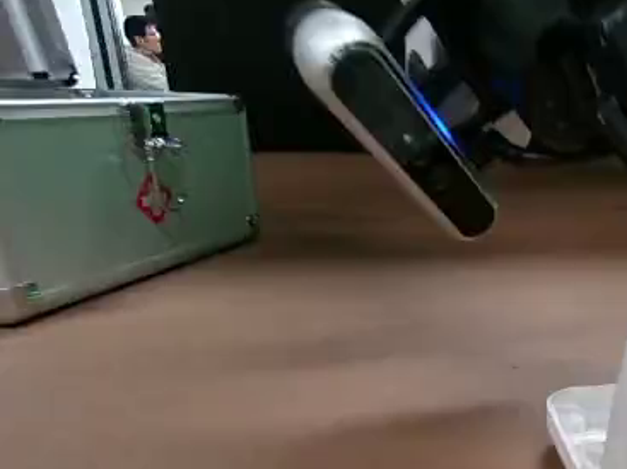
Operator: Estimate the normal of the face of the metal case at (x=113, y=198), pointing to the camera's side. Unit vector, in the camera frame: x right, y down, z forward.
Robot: (0.87, 0.08, -0.48)
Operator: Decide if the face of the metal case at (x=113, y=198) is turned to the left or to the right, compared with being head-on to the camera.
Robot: Right
